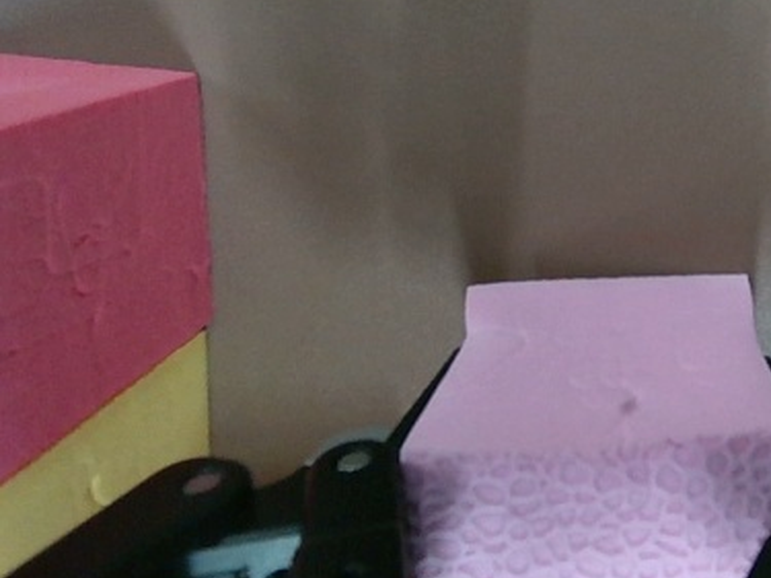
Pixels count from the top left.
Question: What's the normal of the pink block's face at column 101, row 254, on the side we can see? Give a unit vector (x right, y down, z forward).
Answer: x=0.92, y=0.17, z=-0.36

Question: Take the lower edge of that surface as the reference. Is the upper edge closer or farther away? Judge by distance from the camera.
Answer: Closer.

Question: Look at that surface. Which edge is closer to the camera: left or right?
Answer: The left edge.

